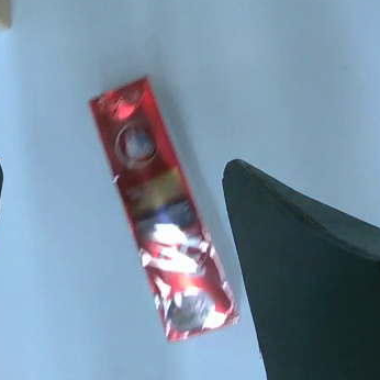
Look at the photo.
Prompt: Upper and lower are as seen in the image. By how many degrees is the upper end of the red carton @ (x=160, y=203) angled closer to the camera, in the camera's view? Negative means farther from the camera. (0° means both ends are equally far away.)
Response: -1

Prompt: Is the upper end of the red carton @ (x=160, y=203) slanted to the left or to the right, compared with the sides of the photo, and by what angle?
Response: 21 deg left.

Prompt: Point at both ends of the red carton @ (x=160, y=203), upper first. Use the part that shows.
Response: (x=116, y=88) and (x=209, y=332)

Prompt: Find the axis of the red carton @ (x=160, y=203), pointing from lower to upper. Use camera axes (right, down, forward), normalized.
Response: (-0.36, -0.93, 0.02)

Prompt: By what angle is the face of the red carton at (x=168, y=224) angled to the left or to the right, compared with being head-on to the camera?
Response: 8 deg left.

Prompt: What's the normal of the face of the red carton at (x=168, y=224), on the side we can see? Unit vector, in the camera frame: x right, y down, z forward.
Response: (-0.09, 0.01, -1.00)

